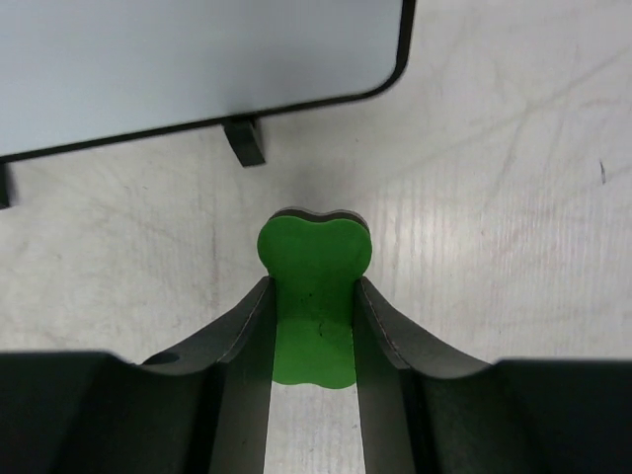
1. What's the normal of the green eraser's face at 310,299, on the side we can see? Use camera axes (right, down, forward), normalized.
(-0.03, 0.32, -0.95)
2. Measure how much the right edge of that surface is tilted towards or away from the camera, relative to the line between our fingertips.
1° towards.
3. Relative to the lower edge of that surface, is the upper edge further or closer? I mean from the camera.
Closer.
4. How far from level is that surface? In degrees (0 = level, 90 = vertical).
12°.
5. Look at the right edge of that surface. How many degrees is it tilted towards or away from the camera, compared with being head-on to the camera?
3° towards.
